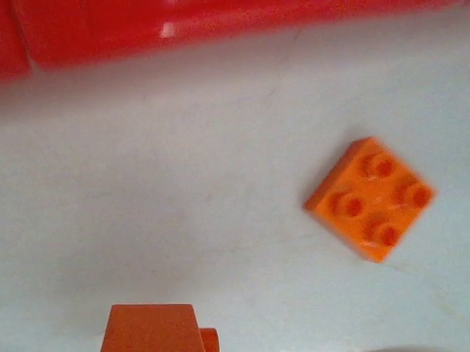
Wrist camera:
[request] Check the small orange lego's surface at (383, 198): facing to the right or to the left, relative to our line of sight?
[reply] Right
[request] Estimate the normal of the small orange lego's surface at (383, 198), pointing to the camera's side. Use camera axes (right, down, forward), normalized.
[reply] [0.21, -0.06, -0.98]
